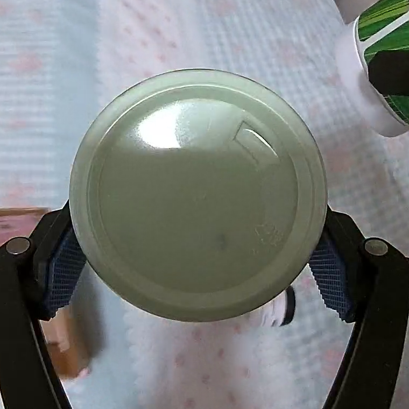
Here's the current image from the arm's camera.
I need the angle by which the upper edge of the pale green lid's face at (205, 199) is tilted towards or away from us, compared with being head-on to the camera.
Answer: 0°
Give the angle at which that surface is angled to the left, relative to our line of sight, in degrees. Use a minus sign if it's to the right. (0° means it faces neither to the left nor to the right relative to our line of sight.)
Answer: -4
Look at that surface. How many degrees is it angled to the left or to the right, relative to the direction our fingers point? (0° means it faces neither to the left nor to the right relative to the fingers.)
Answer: to the right by 2°
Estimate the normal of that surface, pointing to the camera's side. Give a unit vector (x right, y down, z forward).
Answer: [0.07, 0.02, -1.00]
